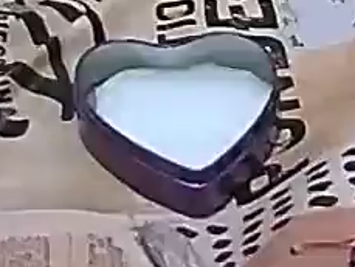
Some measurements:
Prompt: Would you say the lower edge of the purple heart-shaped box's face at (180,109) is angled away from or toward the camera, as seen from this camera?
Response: toward

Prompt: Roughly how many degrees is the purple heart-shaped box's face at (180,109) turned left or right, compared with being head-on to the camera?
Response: left by 7°

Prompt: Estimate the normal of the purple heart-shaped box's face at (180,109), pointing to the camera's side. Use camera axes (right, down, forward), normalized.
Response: (-0.09, -0.66, -0.75)

